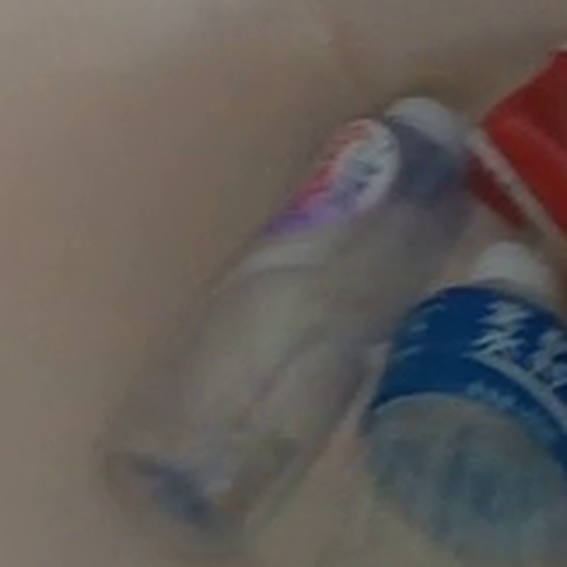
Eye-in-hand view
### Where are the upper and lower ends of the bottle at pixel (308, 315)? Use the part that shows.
(452, 110) and (158, 529)

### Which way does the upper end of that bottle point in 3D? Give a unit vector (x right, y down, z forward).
x=0.54, y=-0.71, z=0.45

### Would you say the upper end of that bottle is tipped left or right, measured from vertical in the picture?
right

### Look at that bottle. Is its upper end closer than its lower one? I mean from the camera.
nope

